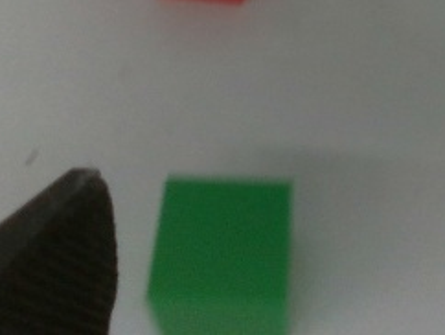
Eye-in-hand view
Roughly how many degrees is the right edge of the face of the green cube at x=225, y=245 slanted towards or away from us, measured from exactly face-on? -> Towards by 1°
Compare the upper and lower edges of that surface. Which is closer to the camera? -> Lower
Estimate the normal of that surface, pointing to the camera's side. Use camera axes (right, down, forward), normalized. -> [-0.01, -0.47, -0.88]
